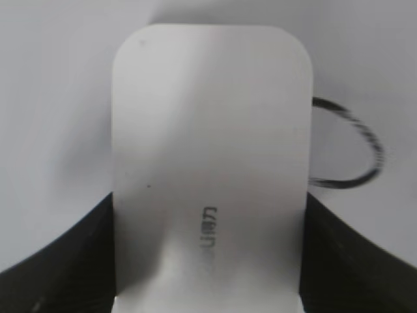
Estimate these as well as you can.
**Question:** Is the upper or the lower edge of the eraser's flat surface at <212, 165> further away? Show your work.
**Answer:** Normal (right, down, forward): (0.02, 0.20, -0.98)
Result: lower

